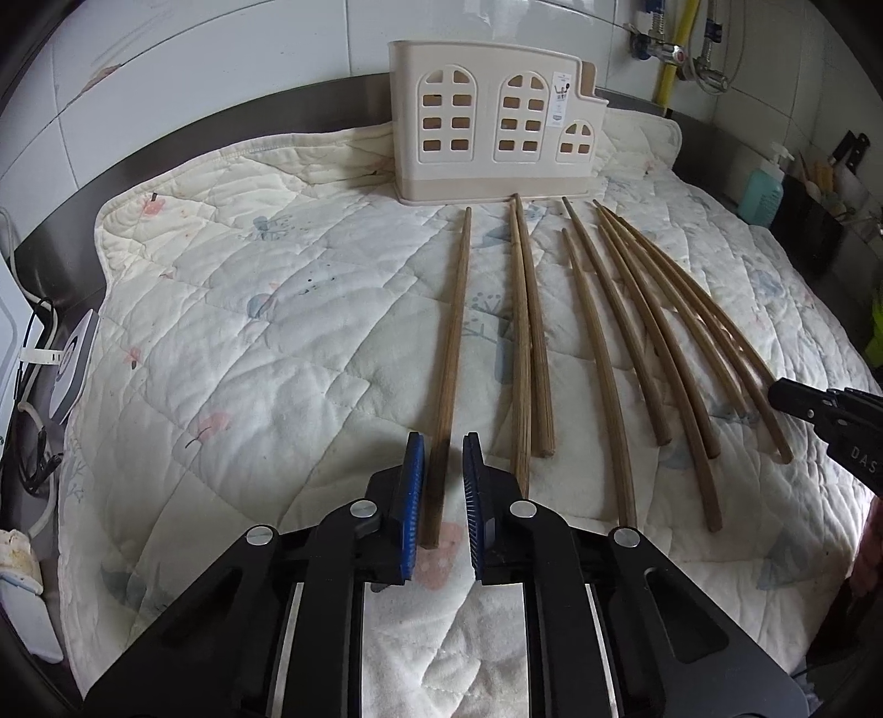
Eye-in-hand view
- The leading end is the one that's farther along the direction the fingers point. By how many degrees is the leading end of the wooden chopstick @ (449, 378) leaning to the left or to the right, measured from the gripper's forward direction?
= To the right by 8°
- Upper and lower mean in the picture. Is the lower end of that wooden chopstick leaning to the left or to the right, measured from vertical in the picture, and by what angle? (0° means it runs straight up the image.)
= To the left by 7°
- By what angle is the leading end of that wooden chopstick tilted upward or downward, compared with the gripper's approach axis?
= Upward by 36°
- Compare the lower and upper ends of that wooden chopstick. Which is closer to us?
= The lower end
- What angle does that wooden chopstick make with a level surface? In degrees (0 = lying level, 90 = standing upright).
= 0°
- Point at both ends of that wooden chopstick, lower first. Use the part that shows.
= (426, 548) and (470, 207)
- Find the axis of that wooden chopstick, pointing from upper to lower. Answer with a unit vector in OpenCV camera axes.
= (-0.12, 0.78, -0.62)
